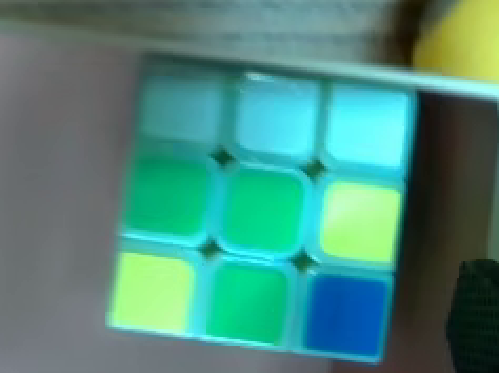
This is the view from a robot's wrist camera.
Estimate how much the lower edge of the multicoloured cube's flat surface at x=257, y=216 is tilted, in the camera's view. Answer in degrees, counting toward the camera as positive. -14
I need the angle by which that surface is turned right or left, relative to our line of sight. right by 8 degrees
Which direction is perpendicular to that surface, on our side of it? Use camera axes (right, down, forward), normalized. x=0.12, y=0.21, z=-0.97
